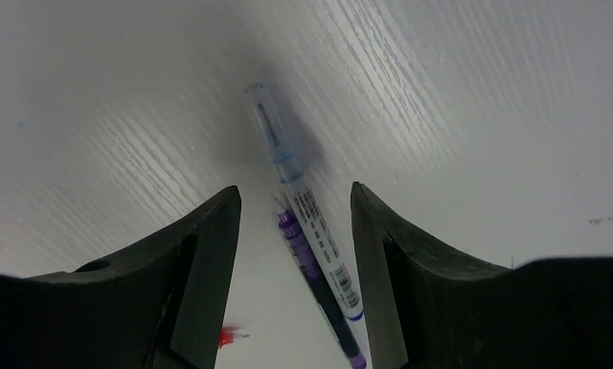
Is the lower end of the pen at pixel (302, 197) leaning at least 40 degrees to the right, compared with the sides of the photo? no
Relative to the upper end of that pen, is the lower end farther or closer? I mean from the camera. farther
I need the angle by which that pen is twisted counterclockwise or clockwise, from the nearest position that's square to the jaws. CCW by 23 degrees
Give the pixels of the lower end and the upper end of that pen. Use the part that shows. (357, 320) and (250, 84)
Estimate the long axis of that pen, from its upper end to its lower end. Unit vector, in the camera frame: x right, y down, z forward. (0.36, 0.82, 0.44)
